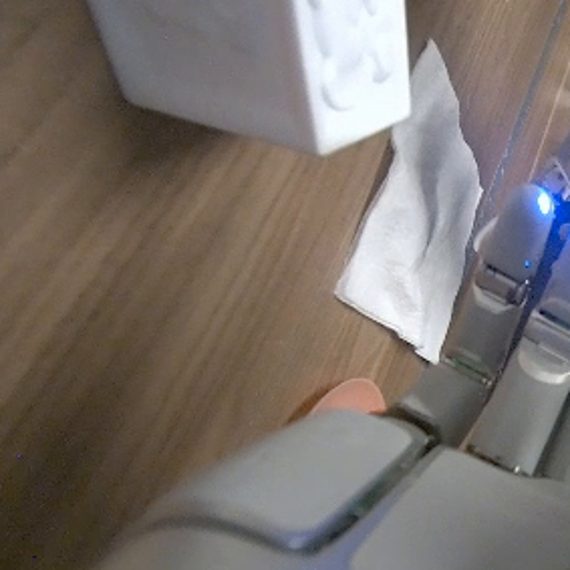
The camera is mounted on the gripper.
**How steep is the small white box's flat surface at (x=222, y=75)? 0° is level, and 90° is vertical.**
88°.

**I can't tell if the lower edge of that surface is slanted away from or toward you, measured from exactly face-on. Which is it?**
Away from me.

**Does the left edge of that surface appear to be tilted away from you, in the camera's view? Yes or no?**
Yes.

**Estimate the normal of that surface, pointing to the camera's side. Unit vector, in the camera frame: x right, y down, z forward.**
(-0.56, 0.55, -0.63)

